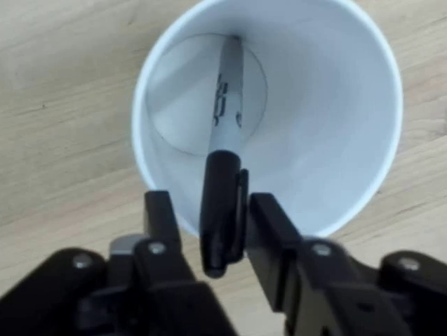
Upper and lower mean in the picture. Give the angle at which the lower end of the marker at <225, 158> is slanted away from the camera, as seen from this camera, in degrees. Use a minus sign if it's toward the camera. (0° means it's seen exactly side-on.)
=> -47
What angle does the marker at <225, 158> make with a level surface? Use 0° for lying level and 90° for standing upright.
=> 52°
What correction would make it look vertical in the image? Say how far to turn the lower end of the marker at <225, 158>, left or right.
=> Turn it 2° right
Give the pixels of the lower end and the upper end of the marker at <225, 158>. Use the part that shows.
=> <221, 277> and <229, 36>
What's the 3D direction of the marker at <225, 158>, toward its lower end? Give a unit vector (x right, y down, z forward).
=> x=-0.03, y=0.73, z=-0.68
